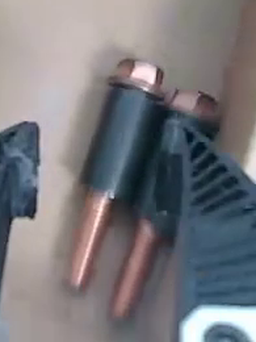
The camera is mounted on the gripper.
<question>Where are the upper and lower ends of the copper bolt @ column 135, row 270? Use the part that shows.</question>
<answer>column 152, row 223 and column 117, row 319</answer>
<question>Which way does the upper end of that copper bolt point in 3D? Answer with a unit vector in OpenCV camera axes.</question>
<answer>x=0.37, y=-0.93, z=-0.08</answer>
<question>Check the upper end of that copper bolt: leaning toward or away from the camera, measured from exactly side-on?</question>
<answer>toward the camera</answer>
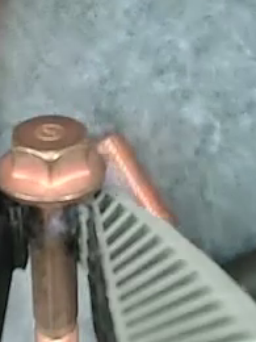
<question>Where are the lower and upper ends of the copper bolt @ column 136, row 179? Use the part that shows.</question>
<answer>column 167, row 224 and column 106, row 135</answer>
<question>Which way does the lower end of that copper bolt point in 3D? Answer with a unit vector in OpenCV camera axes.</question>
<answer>x=0.53, y=0.77, z=0.34</answer>
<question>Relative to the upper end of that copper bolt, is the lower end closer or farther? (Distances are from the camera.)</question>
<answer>farther</answer>
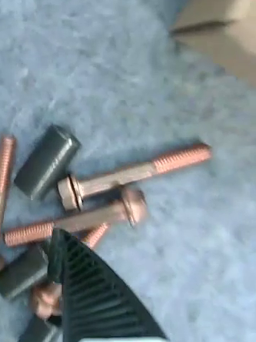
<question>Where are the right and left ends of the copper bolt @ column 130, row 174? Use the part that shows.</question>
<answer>column 211, row 150 and column 59, row 195</answer>
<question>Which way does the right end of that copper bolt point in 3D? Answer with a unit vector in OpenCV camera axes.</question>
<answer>x=0.92, y=-0.29, z=0.25</answer>
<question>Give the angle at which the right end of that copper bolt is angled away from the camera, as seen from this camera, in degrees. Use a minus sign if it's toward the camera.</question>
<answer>15</answer>
